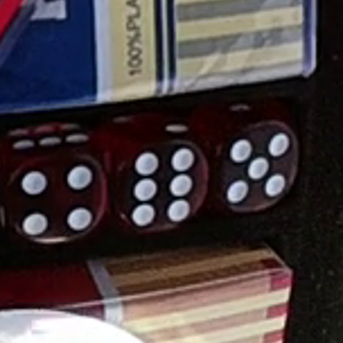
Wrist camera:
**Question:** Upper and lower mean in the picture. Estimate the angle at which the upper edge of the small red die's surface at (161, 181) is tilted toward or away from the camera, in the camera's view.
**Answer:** 20 degrees toward.

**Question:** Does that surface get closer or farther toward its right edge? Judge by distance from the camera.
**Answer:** Farther.

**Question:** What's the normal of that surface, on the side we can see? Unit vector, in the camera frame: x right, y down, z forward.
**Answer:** [0.37, 0.31, -0.88]

